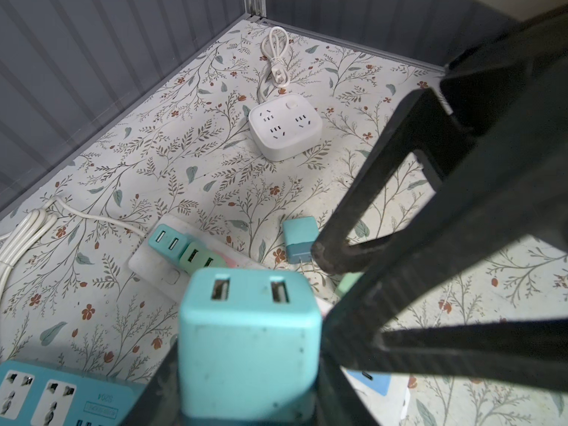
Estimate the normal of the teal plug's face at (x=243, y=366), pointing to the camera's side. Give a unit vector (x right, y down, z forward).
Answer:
x=0.13, y=0.21, z=-0.97
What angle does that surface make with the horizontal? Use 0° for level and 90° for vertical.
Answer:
41°.
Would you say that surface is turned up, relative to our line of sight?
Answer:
No.
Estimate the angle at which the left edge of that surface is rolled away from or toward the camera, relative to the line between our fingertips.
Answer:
Away by 2°.
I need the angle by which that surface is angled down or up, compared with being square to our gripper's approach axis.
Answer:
Up by 17°.
